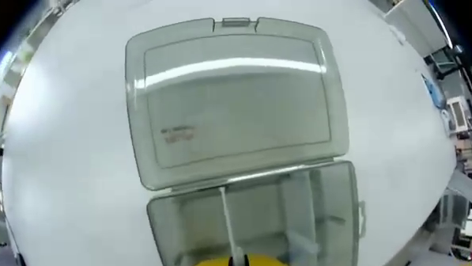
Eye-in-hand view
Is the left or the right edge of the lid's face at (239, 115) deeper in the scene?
Right.
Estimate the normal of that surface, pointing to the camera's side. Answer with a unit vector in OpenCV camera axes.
x=0.15, y=-0.03, z=-0.99
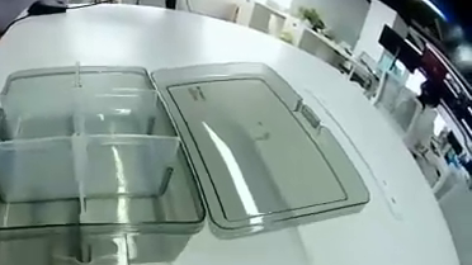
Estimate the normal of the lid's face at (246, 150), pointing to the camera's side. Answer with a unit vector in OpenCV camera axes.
x=0.12, y=-0.76, z=-0.64
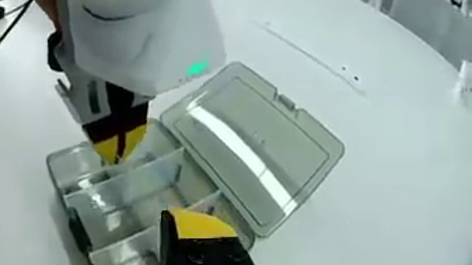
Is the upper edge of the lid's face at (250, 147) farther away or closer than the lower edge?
Farther away.
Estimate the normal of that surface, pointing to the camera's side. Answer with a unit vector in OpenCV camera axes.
x=0.02, y=-0.55, z=-0.83
